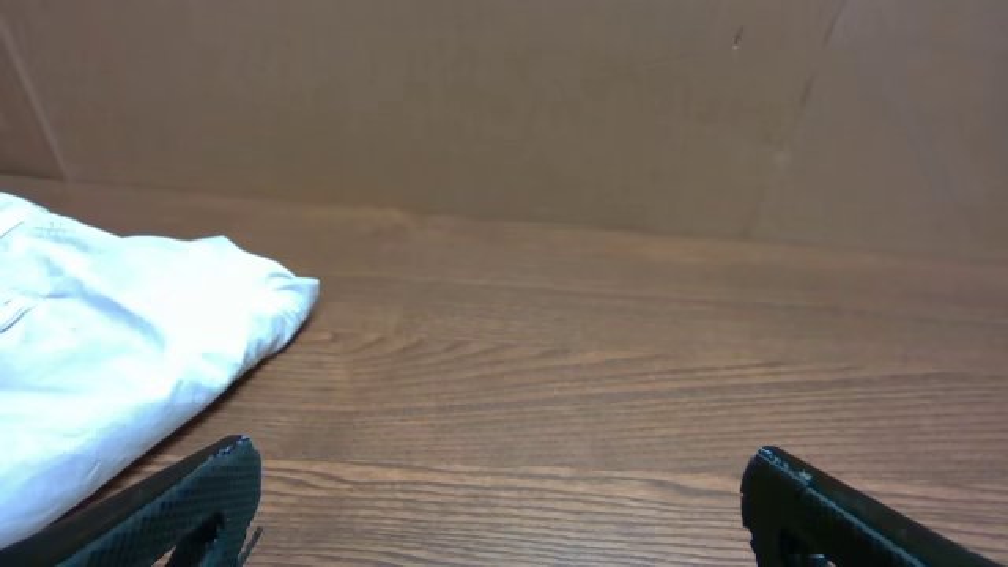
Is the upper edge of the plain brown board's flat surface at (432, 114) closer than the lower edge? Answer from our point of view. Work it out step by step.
Normal (right, down, forward): [0.05, 0.55, -0.84]
Result: Yep.
